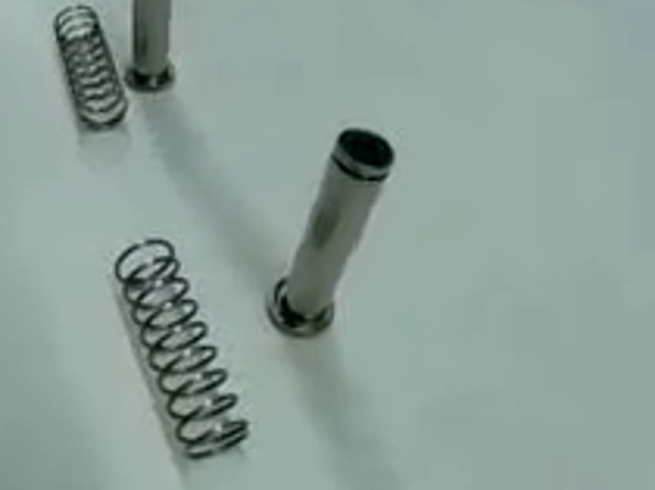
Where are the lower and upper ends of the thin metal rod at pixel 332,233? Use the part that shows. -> 290,334 and 370,131
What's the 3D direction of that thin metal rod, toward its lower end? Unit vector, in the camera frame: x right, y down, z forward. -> (-0.24, 0.59, 0.77)
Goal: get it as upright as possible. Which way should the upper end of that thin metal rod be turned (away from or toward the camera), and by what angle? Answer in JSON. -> {"turn": "away", "degrees": 1}
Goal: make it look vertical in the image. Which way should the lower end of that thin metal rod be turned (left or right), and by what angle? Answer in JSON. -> {"turn": "right", "degrees": 21}
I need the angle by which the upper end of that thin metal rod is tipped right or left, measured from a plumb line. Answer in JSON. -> {"direction": "left", "degrees": 1}
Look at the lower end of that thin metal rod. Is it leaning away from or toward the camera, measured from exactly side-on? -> away
